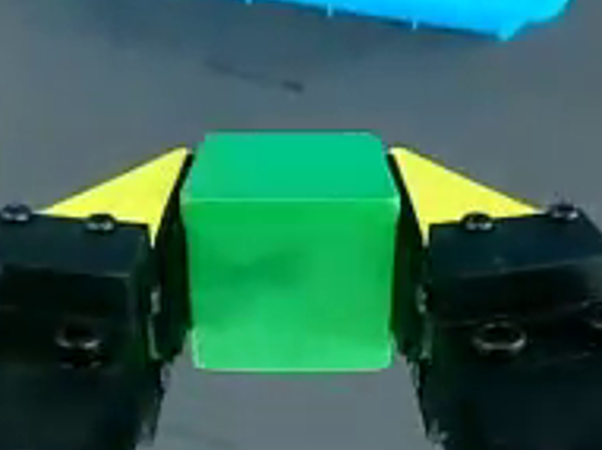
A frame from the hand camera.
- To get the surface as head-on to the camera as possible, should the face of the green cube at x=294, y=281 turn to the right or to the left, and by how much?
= 0 degrees.
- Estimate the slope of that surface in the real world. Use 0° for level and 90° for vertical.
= 21 degrees.
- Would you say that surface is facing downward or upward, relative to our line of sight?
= Down.
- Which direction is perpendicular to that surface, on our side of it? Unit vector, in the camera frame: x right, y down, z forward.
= x=0.01, y=0.43, z=-0.90
